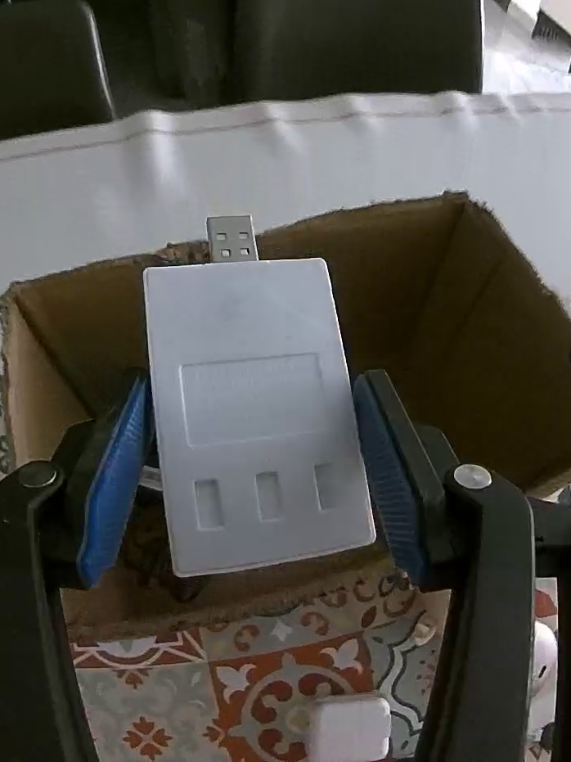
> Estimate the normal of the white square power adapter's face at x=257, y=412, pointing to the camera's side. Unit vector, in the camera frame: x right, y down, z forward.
(0.24, -0.16, -0.96)
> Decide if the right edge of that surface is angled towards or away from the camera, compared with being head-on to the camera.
away from the camera
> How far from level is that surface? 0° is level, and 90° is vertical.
16°
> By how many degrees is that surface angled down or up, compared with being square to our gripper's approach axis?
up by 39°
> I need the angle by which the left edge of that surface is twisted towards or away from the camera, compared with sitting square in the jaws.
towards the camera by 9°
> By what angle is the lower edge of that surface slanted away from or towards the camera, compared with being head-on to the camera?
towards the camera by 6°
